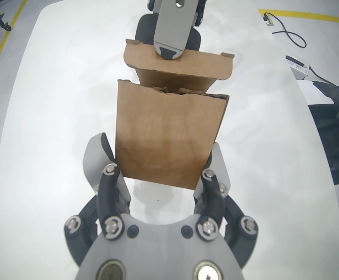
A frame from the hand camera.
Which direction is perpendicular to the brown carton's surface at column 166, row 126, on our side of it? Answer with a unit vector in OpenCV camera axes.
(0.01, 0.29, -0.96)
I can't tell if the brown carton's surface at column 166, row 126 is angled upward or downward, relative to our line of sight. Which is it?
down
